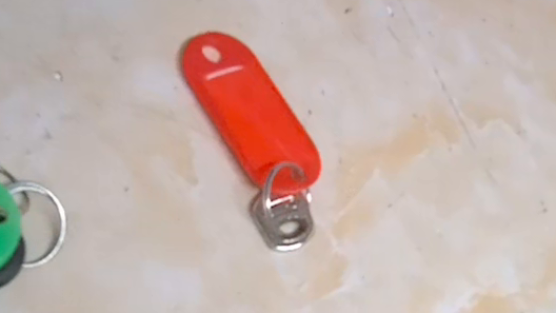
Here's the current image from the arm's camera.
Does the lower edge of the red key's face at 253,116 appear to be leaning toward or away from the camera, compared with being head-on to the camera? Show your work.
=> Normal (right, down, forward): x=0.31, y=-0.55, z=-0.77
Result: toward
